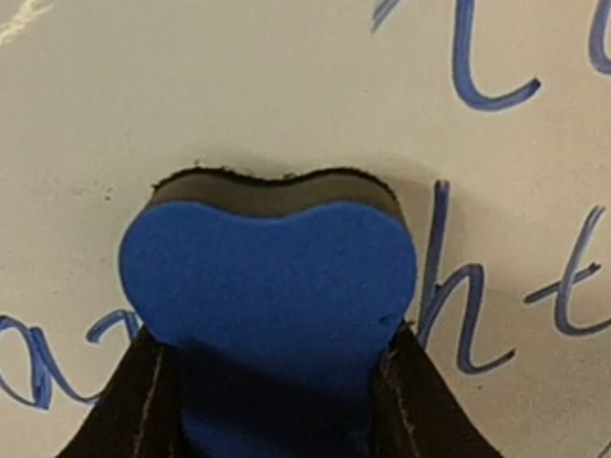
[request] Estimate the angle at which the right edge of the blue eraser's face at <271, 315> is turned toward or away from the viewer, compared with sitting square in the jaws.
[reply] 4° toward the viewer
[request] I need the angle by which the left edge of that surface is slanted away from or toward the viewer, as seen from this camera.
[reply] 5° away from the viewer
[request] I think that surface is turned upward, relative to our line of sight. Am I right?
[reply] no
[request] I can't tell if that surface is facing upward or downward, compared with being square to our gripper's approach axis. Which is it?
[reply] upward
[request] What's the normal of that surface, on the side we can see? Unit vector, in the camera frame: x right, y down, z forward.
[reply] [-0.02, 0.37, -0.93]
